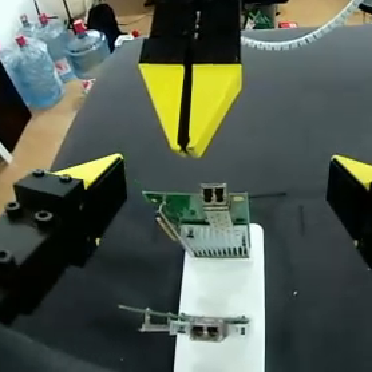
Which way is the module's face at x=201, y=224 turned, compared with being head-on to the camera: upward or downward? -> down
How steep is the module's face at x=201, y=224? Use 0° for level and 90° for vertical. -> 86 degrees
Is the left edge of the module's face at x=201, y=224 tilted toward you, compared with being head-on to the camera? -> no
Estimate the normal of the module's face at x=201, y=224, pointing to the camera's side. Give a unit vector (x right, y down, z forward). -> [-0.14, 0.84, -0.52]
